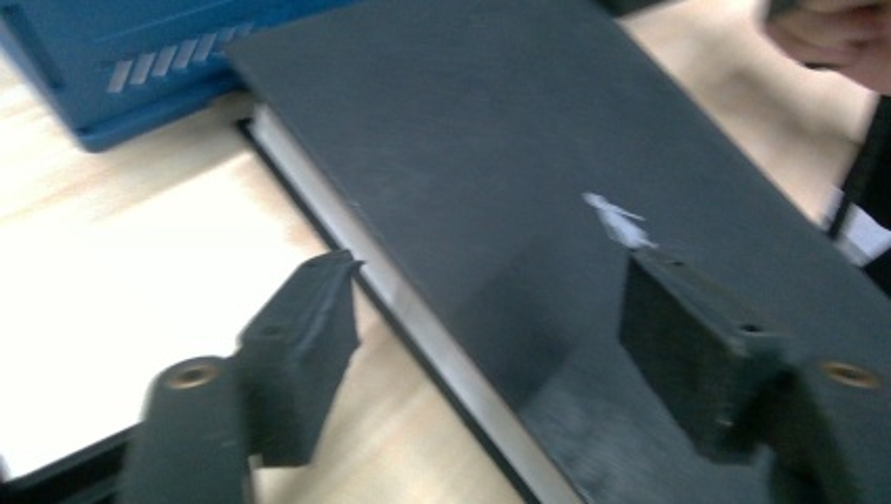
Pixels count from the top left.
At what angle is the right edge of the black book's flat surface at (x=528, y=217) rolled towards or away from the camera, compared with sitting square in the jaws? 18 degrees away.
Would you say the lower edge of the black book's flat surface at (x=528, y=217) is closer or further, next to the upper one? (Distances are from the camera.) Closer.
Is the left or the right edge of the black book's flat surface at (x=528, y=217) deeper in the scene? Right.
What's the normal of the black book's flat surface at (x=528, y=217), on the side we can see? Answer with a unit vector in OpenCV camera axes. [0.30, -0.41, -0.86]
